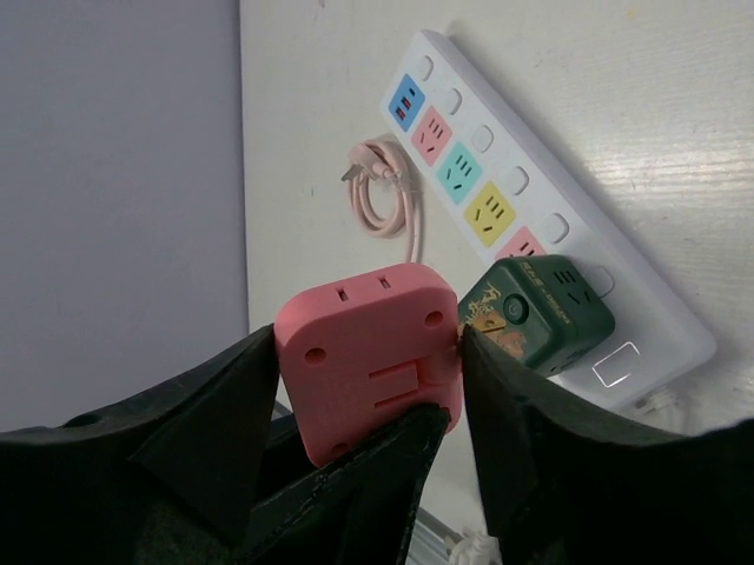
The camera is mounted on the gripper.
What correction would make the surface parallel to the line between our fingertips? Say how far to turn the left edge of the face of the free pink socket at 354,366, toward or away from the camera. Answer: Turn it 18 degrees away from the camera.
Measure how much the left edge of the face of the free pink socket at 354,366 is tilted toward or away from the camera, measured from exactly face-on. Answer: 18 degrees toward.
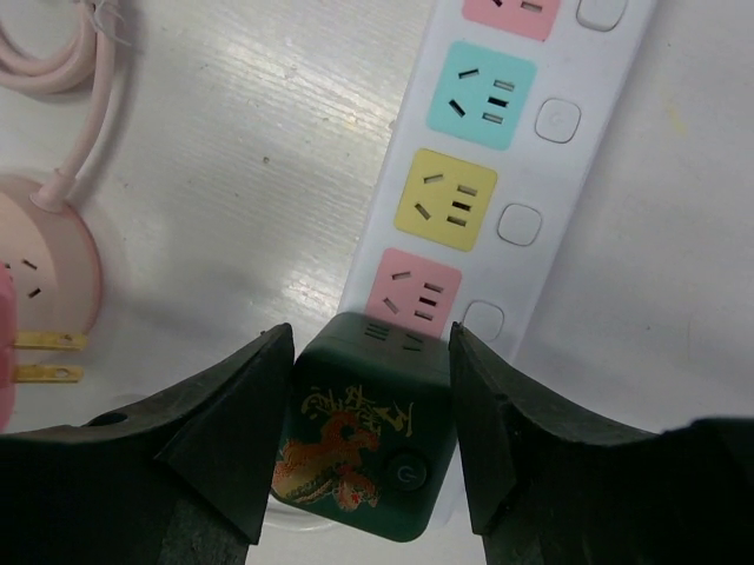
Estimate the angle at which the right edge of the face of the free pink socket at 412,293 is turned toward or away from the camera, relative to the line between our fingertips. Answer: 6 degrees toward.
